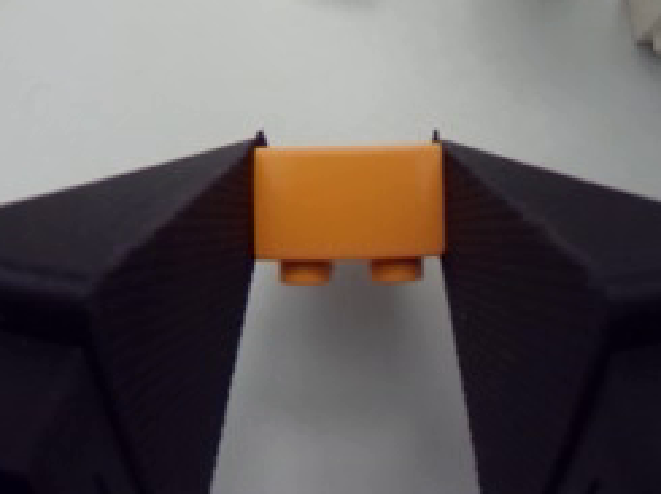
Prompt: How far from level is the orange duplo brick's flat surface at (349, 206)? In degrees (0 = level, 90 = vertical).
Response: 11°

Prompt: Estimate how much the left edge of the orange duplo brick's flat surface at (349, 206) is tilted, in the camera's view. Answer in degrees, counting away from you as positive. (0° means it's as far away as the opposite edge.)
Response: 1

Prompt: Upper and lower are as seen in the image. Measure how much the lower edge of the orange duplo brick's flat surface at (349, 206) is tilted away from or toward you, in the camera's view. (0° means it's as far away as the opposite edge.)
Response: away by 5°

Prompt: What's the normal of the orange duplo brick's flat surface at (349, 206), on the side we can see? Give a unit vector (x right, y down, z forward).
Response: (-0.04, 0.15, -0.99)

